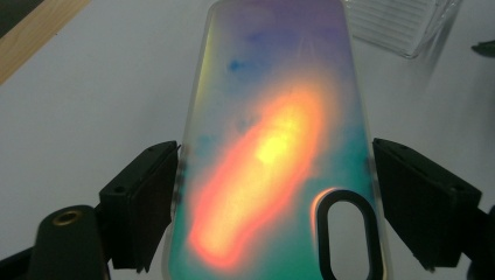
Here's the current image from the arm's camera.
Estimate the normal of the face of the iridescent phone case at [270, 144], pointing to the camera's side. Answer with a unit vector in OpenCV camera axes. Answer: (-0.08, -0.44, -0.89)
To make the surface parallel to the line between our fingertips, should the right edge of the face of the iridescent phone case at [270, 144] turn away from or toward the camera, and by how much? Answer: turn it 5 degrees away from the camera
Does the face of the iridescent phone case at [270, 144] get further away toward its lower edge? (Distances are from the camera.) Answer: no
